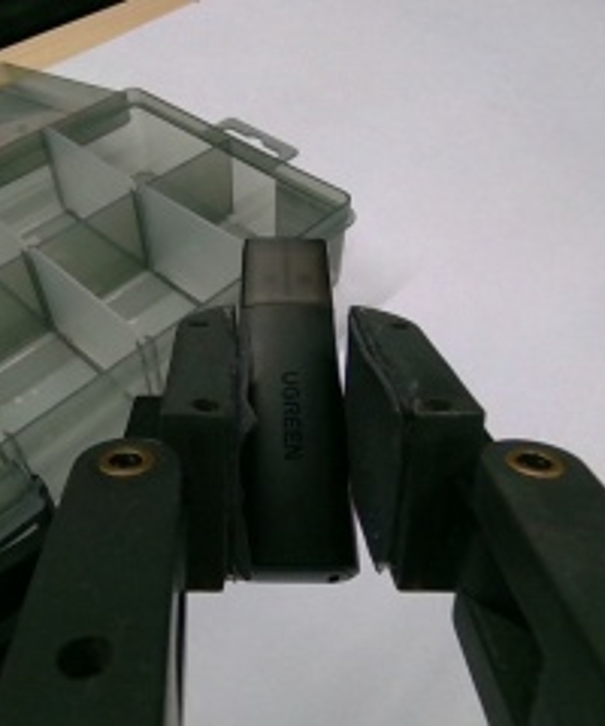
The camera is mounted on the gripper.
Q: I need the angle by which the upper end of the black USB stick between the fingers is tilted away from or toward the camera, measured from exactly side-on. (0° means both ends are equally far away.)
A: away from the camera by 26°
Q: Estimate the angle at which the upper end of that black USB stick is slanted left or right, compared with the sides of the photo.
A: left by 3°
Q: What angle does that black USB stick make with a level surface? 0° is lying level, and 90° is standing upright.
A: 12°
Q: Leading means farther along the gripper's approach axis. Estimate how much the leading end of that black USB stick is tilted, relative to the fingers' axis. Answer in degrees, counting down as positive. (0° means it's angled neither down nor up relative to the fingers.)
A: -44
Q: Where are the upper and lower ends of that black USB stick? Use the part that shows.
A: [286, 238] and [305, 580]
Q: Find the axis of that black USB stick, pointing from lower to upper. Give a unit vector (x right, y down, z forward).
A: [-0.06, -0.88, 0.48]
